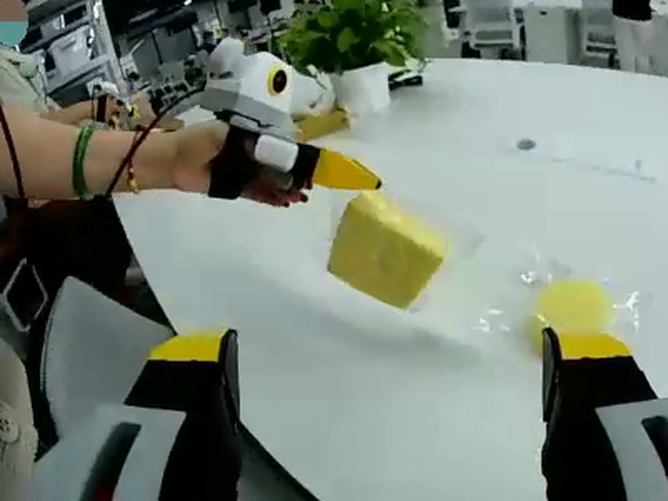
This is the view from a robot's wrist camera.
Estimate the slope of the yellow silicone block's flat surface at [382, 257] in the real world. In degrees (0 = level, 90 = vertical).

70 degrees.

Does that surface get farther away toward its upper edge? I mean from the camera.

No.

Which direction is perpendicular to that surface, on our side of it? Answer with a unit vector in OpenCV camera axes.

x=-0.40, y=0.40, z=-0.82

